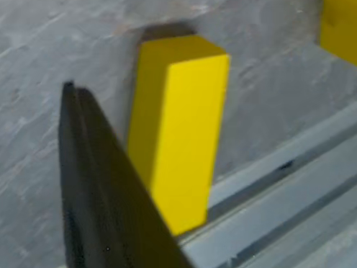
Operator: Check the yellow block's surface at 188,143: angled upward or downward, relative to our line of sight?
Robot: down
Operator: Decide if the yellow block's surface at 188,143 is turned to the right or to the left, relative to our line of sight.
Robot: right
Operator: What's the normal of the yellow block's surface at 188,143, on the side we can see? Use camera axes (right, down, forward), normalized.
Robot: (0.68, 0.49, -0.54)
